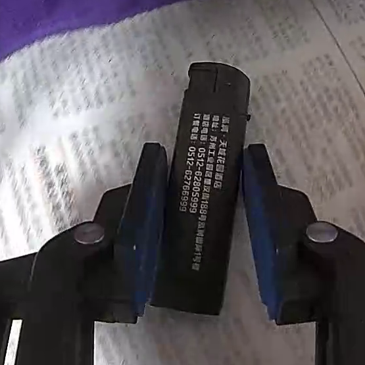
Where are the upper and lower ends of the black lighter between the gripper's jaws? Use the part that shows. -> (221,63) and (185,311)
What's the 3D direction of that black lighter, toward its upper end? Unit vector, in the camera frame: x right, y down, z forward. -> [0.15, -0.97, 0.20]
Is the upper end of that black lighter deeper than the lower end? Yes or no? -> yes
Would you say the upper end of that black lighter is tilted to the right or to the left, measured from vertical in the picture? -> to the right
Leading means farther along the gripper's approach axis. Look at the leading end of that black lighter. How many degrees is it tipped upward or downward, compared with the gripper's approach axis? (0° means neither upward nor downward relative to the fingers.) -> upward by 44°
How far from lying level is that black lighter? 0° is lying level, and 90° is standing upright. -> 2°
